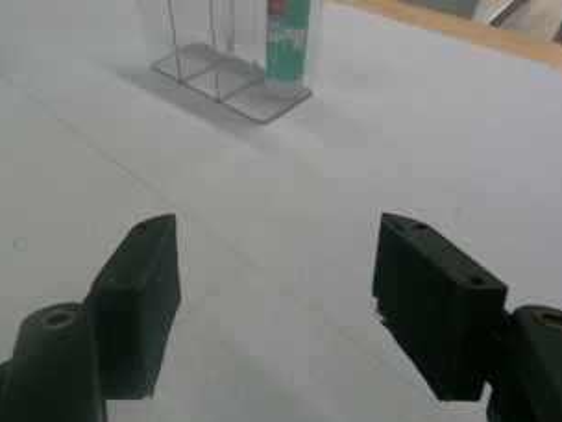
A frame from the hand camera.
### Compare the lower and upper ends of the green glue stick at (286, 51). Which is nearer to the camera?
Upper.

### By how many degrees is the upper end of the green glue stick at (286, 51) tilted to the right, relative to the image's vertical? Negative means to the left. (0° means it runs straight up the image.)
2

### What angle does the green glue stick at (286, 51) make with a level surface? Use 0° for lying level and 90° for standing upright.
86°.

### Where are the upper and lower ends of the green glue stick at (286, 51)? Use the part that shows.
(288, 0) and (285, 98)

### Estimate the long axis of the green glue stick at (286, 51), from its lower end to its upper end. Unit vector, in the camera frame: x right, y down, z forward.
(0.02, -0.64, -0.77)

